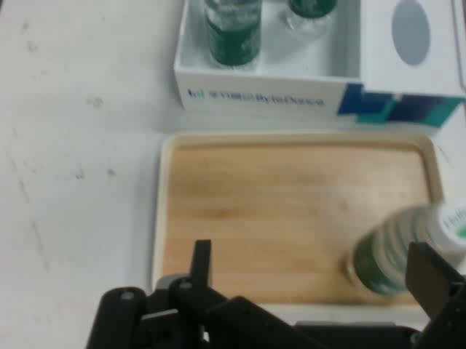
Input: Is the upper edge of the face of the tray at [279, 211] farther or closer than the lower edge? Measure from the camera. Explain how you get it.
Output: Normal (right, down, forward): x=-0.04, y=-0.36, z=-0.93
Result: farther
